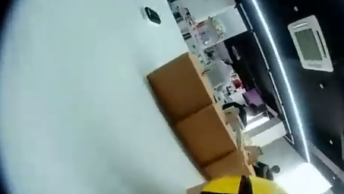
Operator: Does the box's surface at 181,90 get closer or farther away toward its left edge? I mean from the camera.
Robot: Farther away.
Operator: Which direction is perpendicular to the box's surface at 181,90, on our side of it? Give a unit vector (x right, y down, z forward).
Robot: (-0.24, 0.23, -0.94)
